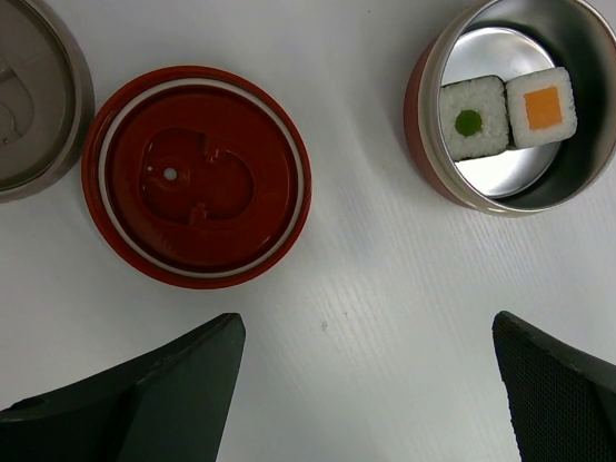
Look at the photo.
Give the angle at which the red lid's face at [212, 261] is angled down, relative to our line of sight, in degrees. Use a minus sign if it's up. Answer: 11
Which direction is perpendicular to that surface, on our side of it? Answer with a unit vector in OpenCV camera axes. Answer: [0.07, 0.13, -0.99]
